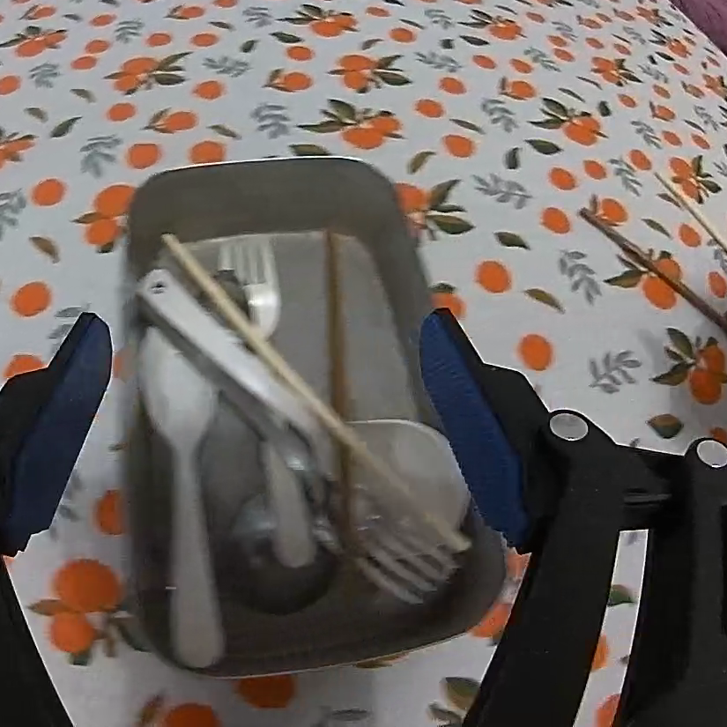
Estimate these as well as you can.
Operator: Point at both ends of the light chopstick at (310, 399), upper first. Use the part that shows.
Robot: (163, 233) and (464, 552)
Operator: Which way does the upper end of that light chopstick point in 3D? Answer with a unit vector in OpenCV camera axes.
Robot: x=-0.68, y=-0.67, z=0.29
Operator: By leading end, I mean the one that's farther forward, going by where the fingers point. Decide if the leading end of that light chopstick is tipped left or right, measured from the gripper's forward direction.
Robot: Left.
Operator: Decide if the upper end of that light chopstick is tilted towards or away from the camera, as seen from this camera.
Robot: Away from the camera.
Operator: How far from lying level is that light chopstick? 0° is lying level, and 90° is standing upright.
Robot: 6 deg.
